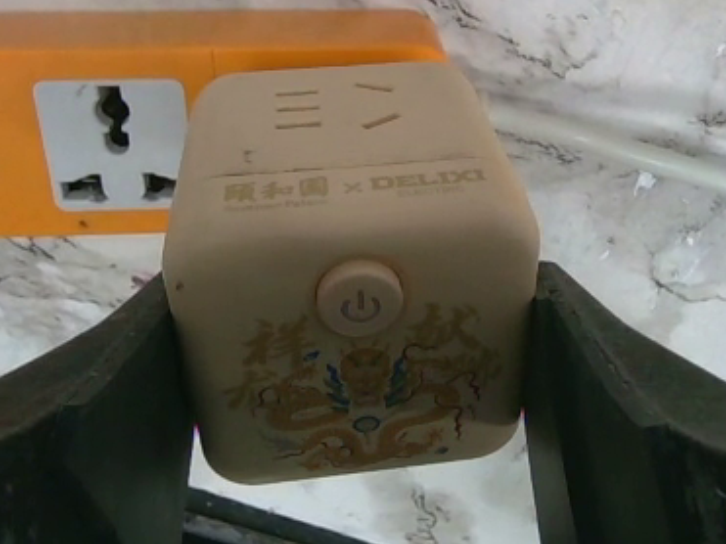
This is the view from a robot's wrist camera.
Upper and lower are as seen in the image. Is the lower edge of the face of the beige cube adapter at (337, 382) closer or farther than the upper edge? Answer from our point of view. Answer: farther
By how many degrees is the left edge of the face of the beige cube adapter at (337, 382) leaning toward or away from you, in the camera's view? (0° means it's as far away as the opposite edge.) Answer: toward by 5°
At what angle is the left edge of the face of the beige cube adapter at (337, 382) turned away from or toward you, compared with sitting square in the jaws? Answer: toward by 8°
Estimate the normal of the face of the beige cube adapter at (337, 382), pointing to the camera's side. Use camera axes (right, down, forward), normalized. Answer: [0.09, 0.55, -0.83]
